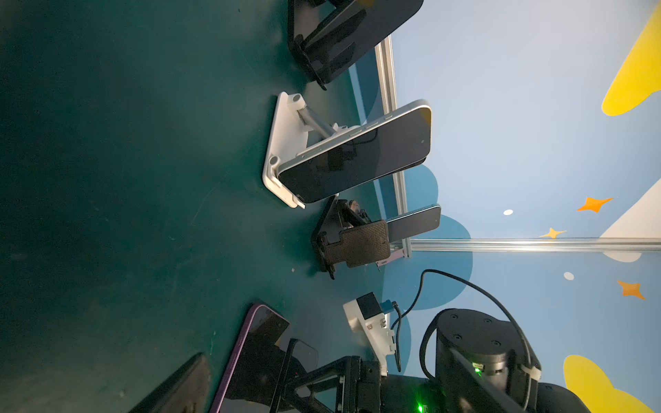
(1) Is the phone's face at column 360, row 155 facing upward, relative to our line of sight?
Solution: No
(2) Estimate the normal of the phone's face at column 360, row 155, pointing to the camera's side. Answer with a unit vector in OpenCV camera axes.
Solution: x=0.17, y=0.83, z=-0.54
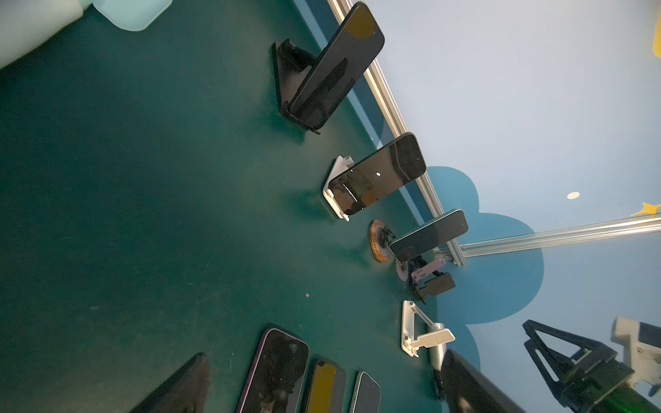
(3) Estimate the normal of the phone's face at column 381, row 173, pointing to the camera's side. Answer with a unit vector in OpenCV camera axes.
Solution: x=0.06, y=0.56, z=-0.82
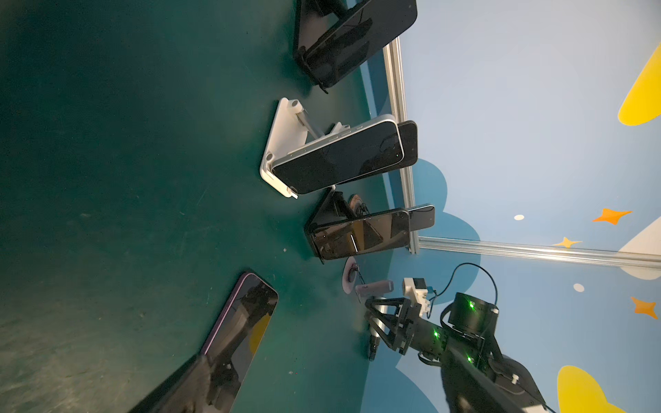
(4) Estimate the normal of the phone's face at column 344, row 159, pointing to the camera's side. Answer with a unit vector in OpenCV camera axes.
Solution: x=0.06, y=0.86, z=-0.51
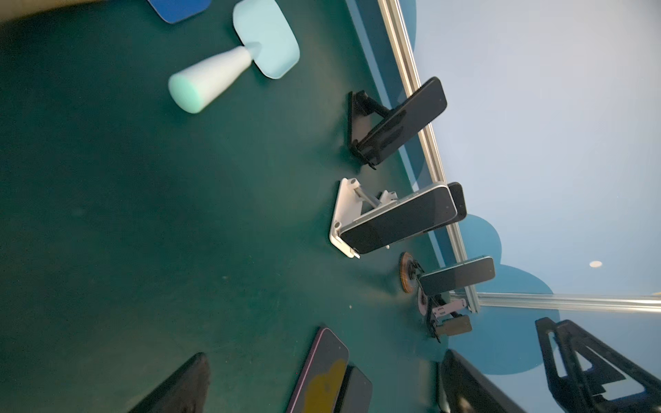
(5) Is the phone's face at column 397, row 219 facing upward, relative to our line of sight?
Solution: No
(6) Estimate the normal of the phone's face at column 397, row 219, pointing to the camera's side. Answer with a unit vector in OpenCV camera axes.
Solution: x=0.02, y=0.70, z=-0.71
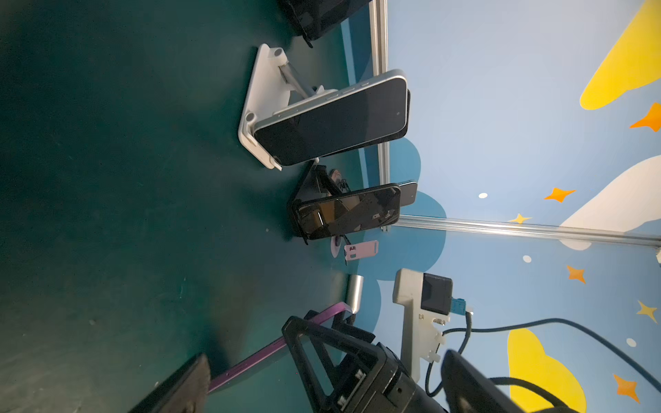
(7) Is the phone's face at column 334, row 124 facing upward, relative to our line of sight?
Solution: No
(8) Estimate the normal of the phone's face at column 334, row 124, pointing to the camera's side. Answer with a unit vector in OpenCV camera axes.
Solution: x=0.13, y=0.90, z=-0.42
